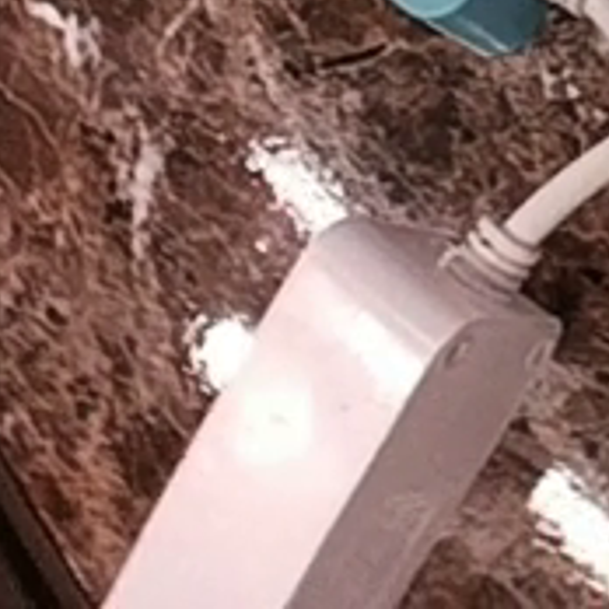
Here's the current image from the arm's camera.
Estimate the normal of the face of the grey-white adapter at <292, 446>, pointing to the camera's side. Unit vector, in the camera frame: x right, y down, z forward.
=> [-0.53, 0.00, -0.85]
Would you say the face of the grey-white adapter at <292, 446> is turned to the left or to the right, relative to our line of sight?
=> To the left
